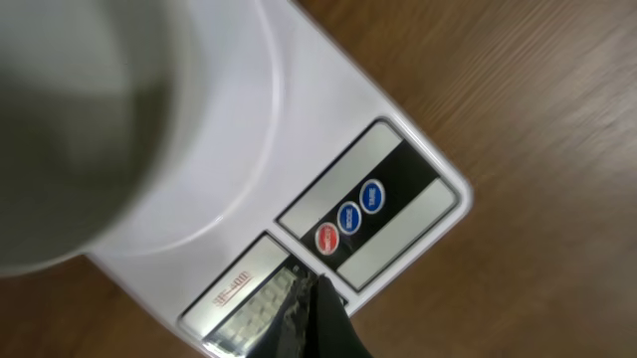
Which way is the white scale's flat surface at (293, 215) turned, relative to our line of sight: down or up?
Down
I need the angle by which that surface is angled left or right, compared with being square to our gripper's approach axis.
0 degrees
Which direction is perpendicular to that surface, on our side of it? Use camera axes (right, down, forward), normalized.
(0.00, 0.21, -0.98)
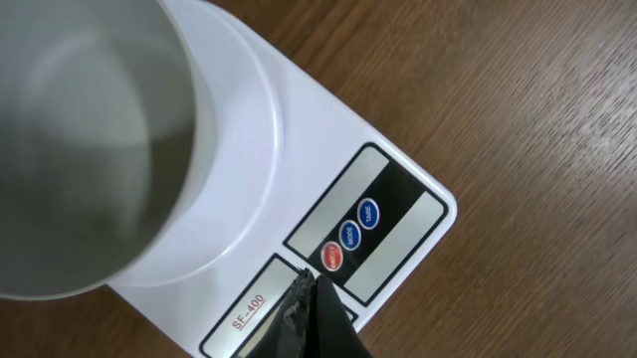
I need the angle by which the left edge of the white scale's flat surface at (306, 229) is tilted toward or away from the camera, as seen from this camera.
Away by 2 degrees
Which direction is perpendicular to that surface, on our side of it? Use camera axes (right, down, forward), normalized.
(0.00, 0.09, -1.00)
